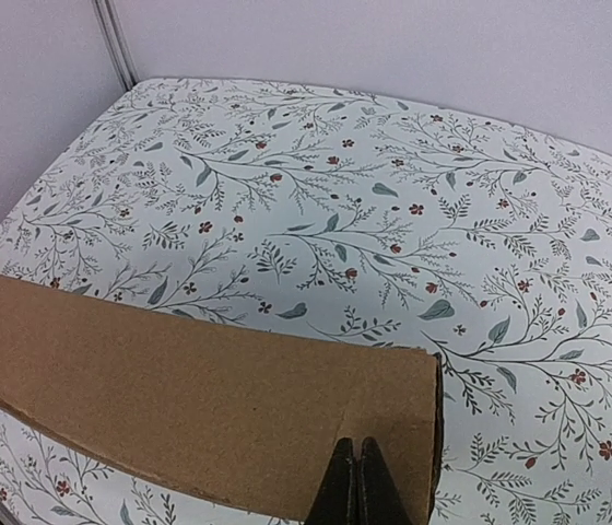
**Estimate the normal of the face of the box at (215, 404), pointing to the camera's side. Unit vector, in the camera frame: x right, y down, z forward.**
(-0.04, -0.73, -0.69)

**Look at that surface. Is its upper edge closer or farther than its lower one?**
Farther.

